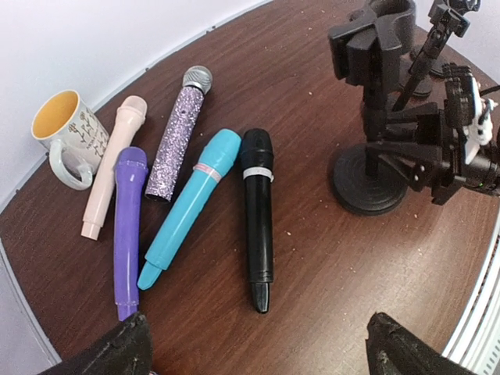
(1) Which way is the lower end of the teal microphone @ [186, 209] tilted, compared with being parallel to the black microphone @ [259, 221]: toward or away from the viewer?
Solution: away
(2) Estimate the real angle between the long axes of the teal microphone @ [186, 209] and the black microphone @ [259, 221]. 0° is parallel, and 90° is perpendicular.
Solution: 29 deg
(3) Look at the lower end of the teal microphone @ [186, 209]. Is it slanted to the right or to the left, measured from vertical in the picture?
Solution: left
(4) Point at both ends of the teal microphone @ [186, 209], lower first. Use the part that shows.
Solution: [142, 289] and [234, 132]
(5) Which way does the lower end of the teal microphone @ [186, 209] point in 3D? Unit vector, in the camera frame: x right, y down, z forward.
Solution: x=-0.46, y=0.84, z=-0.30
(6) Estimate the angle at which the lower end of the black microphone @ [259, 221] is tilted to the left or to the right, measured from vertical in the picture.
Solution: right by 2 deg
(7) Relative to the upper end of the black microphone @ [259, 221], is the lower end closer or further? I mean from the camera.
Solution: closer
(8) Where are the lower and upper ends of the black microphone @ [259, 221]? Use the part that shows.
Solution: [263, 312] and [255, 129]
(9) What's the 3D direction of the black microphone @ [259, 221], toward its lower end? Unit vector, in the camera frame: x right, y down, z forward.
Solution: x=0.03, y=0.94, z=-0.35
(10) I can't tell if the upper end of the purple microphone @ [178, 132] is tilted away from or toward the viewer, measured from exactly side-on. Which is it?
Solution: away
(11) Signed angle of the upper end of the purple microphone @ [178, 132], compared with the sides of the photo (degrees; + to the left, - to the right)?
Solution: -20
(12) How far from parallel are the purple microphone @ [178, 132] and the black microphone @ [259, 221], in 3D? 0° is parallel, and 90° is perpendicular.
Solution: 12 deg
